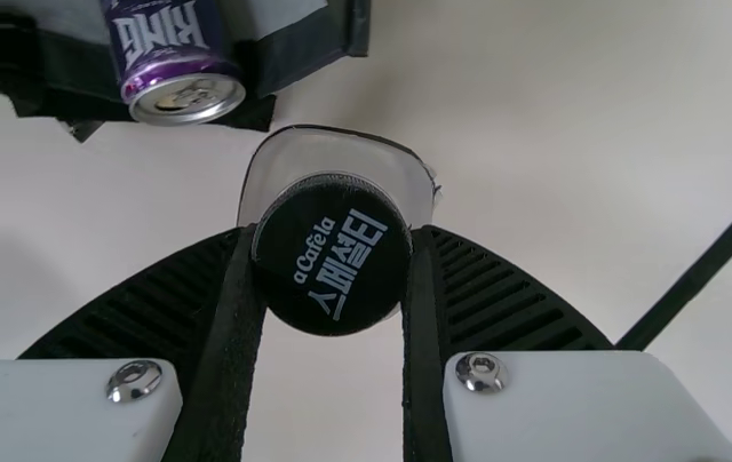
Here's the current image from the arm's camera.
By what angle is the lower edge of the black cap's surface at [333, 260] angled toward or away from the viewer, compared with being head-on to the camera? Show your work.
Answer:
Normal (right, down, forward): [-0.01, 0.28, -0.96]
Result: away from the viewer by 20 deg
